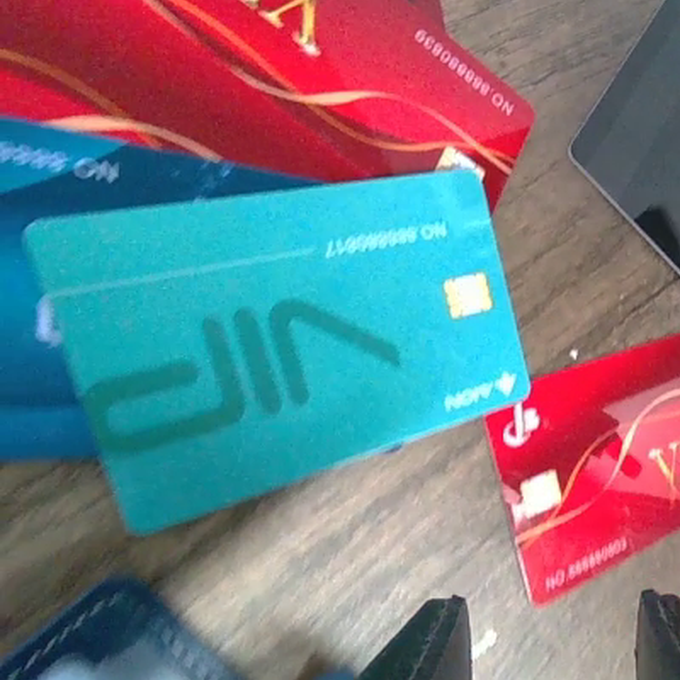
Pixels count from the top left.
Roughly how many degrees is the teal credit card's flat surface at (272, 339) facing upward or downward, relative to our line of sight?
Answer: 4° up
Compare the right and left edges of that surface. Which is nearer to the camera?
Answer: left
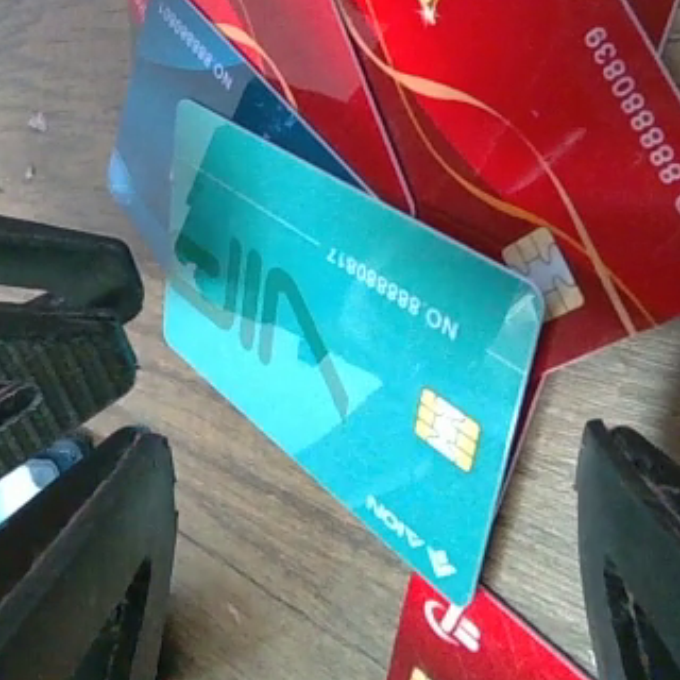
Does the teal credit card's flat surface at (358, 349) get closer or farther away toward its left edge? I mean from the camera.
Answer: farther away
